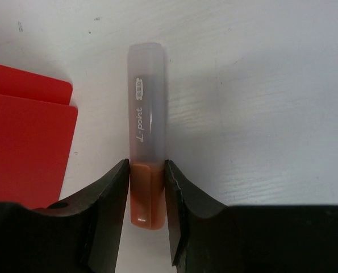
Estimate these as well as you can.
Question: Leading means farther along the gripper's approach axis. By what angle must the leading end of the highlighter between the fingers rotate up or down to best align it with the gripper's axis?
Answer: Turn it 40 deg down

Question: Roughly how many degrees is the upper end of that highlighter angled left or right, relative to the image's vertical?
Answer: 0 deg

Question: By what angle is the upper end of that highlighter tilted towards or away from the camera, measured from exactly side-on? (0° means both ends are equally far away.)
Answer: 0 deg

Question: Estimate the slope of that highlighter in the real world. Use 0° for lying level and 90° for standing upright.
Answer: 6 deg

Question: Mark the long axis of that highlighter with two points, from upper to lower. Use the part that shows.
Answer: [147, 43] and [146, 229]

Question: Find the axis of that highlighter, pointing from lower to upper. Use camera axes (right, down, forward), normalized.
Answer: x=0.00, y=-1.00, z=0.00

